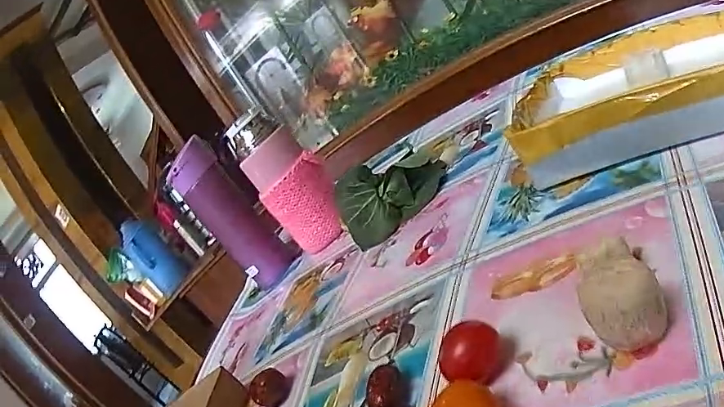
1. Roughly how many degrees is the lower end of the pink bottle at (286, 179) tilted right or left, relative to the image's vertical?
right by 35°
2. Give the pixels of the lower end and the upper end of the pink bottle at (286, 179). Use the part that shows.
(333, 241) and (243, 115)
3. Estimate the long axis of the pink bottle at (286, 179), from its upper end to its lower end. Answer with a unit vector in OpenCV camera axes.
(0.61, 0.78, 0.12)
